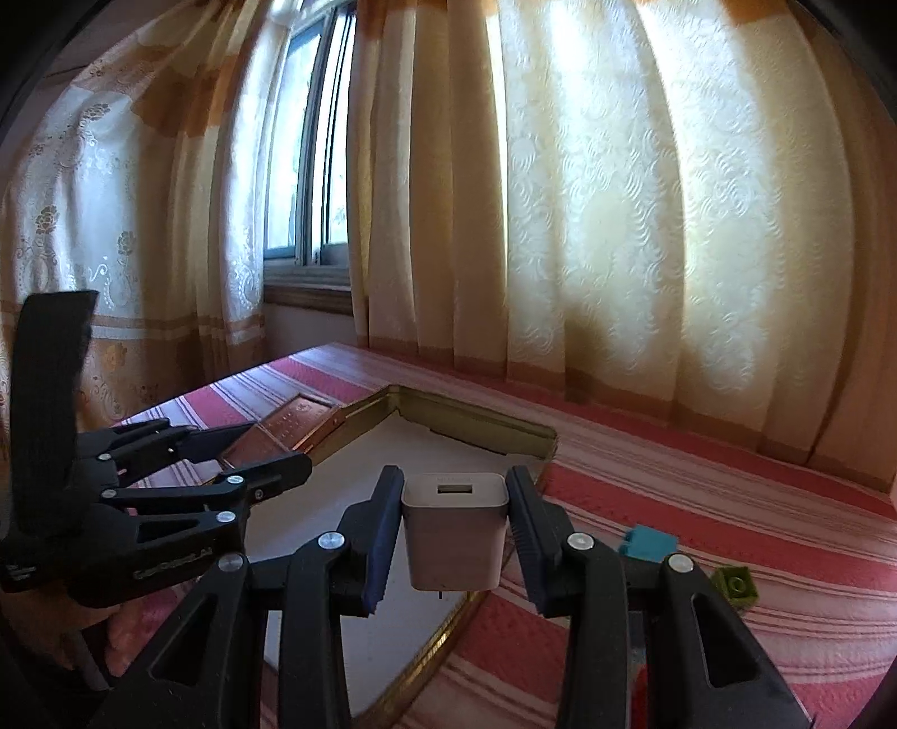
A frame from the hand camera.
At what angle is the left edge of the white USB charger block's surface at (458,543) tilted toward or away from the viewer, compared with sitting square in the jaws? away by 1 degree
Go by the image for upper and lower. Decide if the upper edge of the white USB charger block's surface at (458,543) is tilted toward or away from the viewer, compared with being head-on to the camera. toward
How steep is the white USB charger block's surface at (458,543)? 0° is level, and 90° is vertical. 86 degrees
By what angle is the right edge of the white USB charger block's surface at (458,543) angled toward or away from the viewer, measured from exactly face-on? 0 degrees
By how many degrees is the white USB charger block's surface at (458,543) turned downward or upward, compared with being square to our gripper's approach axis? down by 5 degrees
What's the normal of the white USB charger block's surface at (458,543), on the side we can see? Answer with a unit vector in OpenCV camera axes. (-0.03, 0.28, -0.96)
